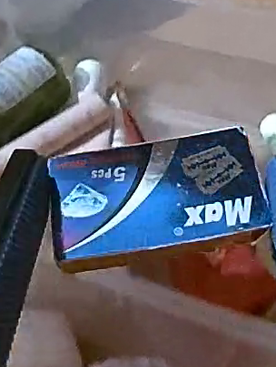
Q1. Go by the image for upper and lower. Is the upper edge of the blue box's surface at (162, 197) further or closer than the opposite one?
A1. further

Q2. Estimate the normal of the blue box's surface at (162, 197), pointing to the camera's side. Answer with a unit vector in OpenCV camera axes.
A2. [-0.03, -0.46, -0.89]

